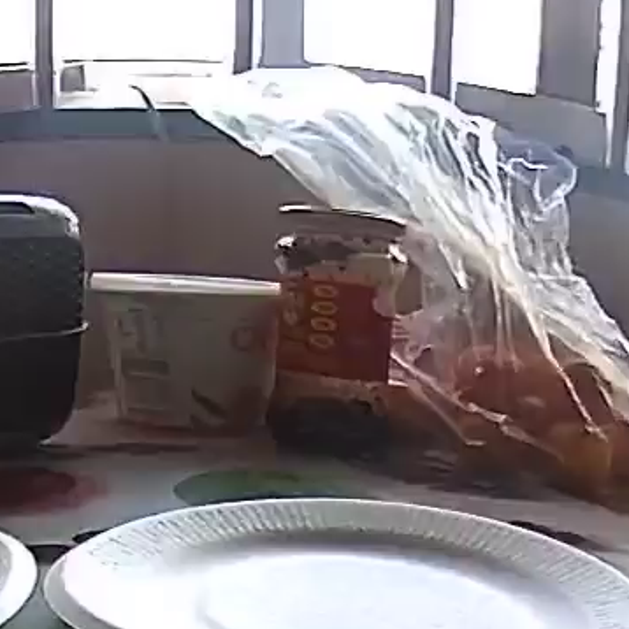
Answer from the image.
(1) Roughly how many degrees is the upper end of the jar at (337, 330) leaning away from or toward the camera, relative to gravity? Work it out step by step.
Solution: Ends: upper (346, 209); lower (326, 452)
Axis, lower to upper (right, down, forward): x=0.09, y=-0.99, z=-0.05
Up: x=0.07, y=-0.99, z=-0.07
Result: Away from the camera by 1 degree
